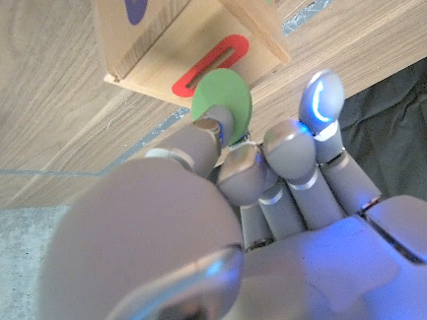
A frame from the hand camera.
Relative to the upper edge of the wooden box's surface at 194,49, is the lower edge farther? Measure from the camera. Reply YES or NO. YES
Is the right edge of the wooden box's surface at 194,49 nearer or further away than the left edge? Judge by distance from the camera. further away
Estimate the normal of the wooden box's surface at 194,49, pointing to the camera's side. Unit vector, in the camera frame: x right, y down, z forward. x=0.21, y=0.93, z=-0.31
